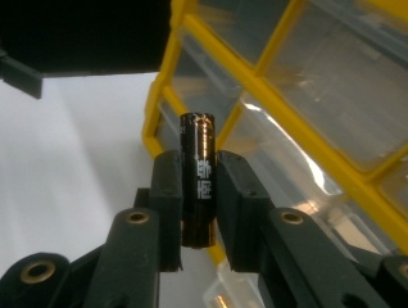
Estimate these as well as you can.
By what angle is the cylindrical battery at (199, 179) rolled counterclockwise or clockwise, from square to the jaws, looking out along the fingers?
2° clockwise
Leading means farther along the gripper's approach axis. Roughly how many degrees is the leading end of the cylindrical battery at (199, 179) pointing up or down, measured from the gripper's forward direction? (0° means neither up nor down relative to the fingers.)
57° up
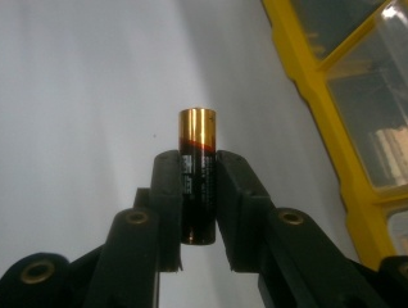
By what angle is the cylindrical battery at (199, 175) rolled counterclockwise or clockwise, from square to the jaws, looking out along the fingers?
0°
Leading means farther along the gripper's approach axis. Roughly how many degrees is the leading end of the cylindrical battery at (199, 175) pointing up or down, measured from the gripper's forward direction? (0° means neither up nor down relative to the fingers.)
72° up
